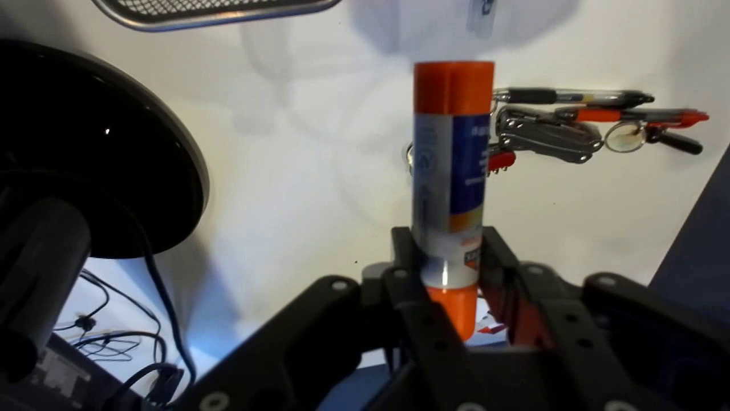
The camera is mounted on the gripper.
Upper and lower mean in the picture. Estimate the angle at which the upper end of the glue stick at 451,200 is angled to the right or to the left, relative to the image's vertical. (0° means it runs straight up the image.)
1 deg right
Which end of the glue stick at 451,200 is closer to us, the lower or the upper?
upper
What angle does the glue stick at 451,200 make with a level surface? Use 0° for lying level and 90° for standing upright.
26 deg
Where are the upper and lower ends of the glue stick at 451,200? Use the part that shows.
453,61 and 448,338
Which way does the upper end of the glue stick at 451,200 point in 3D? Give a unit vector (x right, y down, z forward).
x=-0.05, y=-0.94, z=-0.32
